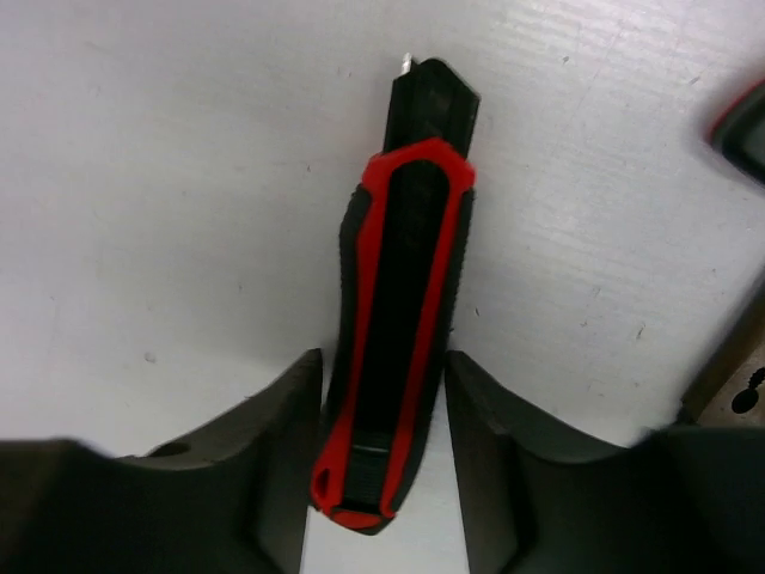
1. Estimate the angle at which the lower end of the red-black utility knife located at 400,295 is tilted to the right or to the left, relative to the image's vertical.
Left by 10 deg.
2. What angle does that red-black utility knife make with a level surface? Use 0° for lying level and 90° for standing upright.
3 deg.
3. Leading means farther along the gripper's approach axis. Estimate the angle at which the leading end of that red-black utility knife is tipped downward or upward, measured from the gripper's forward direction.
Up by 67 deg.
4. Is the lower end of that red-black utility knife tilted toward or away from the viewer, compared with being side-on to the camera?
Away.
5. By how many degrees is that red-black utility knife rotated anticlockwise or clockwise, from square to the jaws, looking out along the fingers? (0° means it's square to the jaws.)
Clockwise by 9 deg.
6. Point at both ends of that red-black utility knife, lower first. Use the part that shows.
359,532 and 439,59
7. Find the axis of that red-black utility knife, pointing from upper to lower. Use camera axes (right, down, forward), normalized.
(-0.13, 0.90, 0.42)
